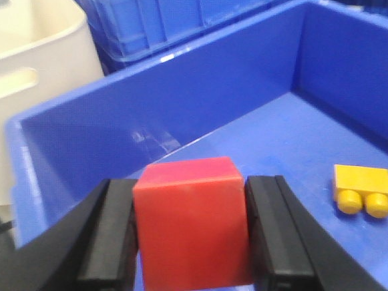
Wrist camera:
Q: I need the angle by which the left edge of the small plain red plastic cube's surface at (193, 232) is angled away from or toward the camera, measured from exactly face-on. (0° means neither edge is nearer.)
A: toward by 5°
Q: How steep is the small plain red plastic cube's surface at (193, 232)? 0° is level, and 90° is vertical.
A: 54°
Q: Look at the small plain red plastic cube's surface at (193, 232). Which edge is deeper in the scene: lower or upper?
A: lower
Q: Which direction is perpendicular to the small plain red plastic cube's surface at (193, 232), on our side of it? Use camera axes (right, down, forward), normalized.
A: x=0.07, y=0.16, z=-0.98
